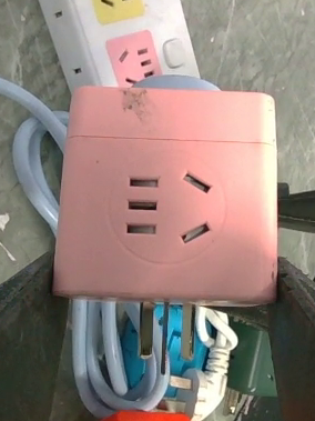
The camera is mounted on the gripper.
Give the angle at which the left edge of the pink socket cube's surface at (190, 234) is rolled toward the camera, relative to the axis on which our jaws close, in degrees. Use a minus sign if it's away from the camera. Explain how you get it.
Normal (right, down, forward): (-0.04, -0.14, -0.99)
Line between the fingertips: (1.00, 0.01, -0.07)
Result: 1
